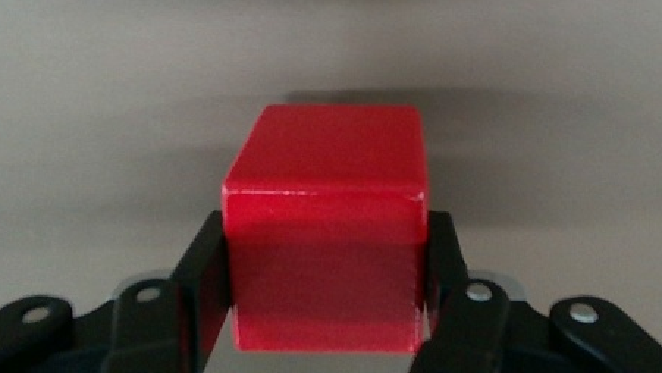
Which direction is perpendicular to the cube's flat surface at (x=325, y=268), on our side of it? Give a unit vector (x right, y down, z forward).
[-0.09, 0.48, -0.87]
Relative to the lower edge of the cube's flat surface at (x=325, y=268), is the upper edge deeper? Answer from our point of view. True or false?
false
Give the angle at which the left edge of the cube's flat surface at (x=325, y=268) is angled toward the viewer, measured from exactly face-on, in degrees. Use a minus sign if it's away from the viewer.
-7
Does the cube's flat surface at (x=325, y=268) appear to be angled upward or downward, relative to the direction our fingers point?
downward
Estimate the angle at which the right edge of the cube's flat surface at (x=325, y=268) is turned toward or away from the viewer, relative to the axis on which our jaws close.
2 degrees toward the viewer
